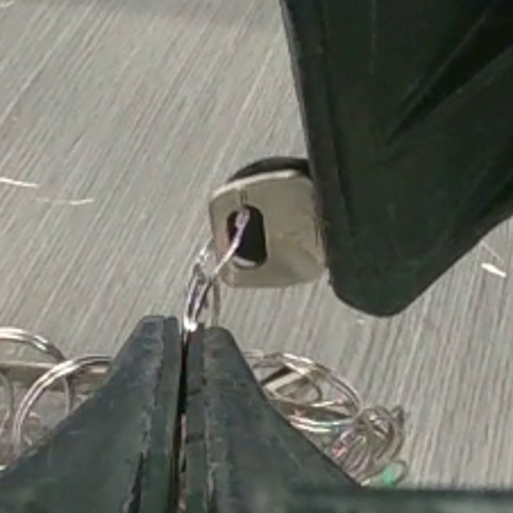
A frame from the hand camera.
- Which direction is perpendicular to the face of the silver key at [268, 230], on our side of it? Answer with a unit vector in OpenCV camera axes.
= [0.00, 0.63, -0.78]
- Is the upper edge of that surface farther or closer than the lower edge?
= Closer
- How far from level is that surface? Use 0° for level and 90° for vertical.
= 80 degrees
